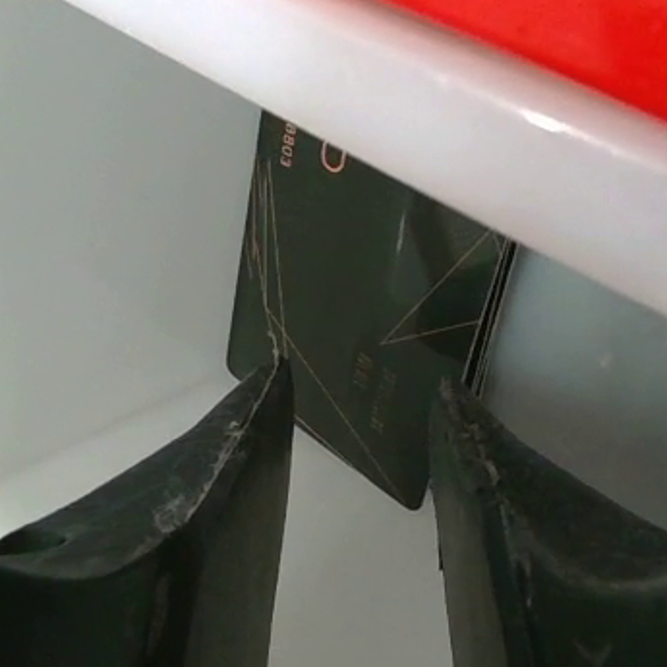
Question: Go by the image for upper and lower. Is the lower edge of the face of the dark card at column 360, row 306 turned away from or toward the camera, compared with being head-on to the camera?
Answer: Away

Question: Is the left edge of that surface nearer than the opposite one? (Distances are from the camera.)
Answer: No

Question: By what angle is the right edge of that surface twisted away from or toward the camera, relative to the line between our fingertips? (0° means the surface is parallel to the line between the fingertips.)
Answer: Toward by 36°

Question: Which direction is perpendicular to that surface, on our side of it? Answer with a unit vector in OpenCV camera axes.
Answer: [-0.61, 0.33, -0.72]

